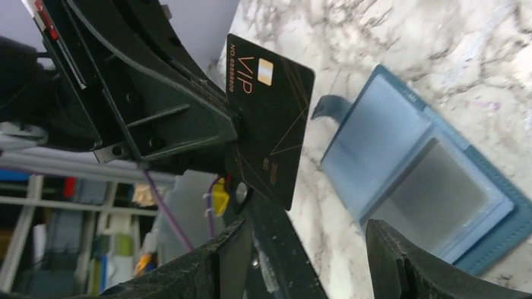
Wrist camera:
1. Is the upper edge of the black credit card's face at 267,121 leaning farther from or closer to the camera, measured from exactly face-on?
Closer
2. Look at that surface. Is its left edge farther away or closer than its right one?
Farther away
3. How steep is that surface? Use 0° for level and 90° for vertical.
36 degrees
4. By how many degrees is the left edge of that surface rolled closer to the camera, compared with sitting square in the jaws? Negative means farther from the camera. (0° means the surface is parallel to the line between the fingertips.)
-33
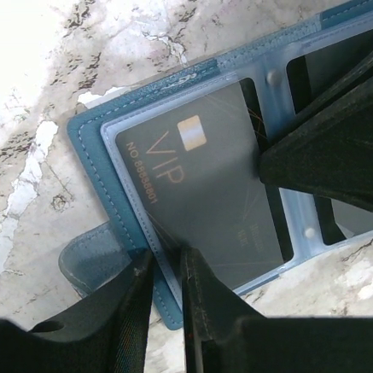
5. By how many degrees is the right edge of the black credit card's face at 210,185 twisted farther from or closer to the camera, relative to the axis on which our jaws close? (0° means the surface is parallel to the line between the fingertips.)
Farther by 16 degrees
